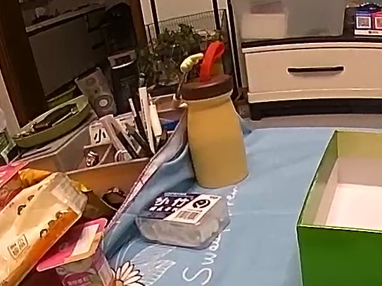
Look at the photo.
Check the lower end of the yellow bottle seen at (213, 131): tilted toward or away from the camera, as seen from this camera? Away from the camera
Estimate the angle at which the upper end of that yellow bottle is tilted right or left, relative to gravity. 1 degree right
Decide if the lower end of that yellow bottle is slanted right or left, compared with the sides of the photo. Right
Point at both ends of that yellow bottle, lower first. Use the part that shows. (223, 187) and (204, 75)
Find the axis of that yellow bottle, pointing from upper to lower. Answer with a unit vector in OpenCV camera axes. [0.20, 0.93, 0.30]
